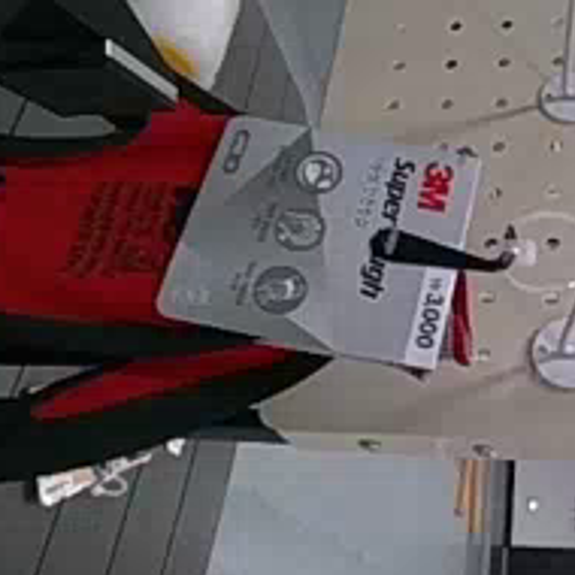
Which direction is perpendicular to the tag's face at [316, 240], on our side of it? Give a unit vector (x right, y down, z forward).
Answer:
[-0.20, -0.42, -0.89]
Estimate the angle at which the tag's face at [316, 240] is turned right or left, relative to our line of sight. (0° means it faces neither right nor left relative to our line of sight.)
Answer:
10 degrees left
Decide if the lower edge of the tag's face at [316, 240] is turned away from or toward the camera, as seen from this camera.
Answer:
Toward
